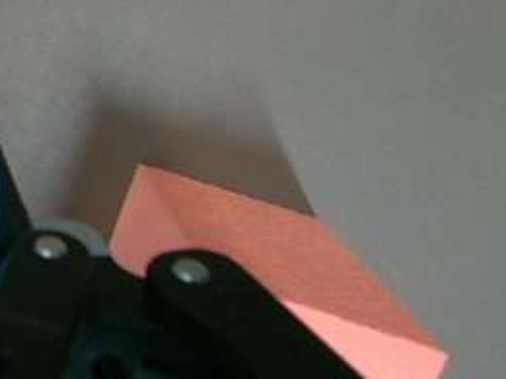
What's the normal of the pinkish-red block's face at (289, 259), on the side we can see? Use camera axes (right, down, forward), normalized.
[0.40, -0.87, -0.30]
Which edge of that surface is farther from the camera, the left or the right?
Right
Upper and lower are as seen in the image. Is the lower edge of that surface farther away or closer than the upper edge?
Closer
